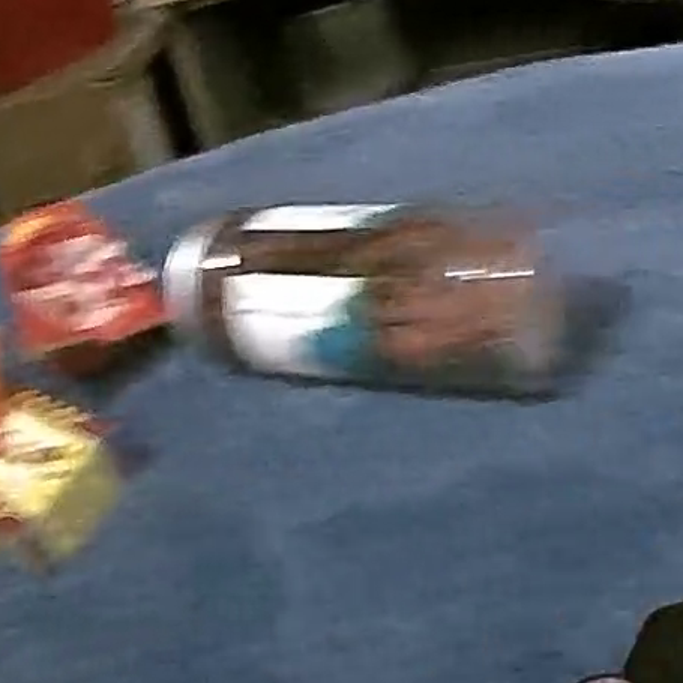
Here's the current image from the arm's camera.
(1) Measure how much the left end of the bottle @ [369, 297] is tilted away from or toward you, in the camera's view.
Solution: 33 degrees away from me
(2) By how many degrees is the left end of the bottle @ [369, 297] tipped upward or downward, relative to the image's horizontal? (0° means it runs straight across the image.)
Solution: 2 degrees upward
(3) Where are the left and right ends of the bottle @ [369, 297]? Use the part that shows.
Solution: [161, 289] and [582, 305]
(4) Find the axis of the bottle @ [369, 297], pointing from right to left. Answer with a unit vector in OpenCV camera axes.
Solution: x=-0.84, y=-0.04, z=0.54
